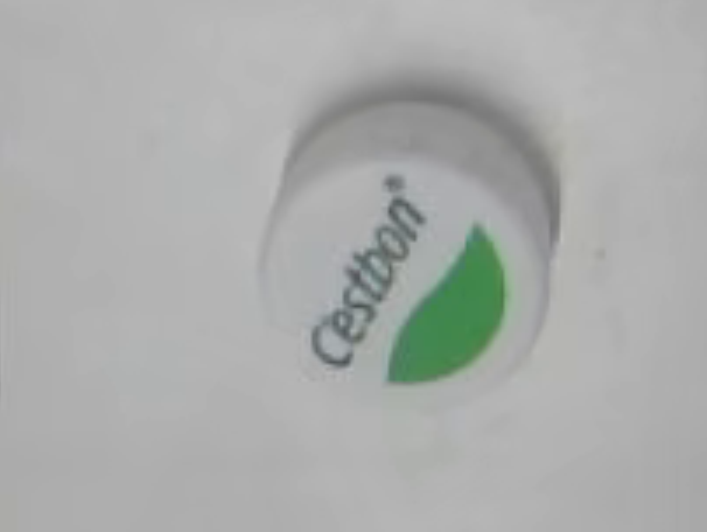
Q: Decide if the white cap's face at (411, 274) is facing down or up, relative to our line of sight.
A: down
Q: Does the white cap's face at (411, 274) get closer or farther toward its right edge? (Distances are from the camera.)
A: closer
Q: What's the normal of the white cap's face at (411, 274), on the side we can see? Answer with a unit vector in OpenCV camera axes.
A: [-0.23, 0.35, -0.91]
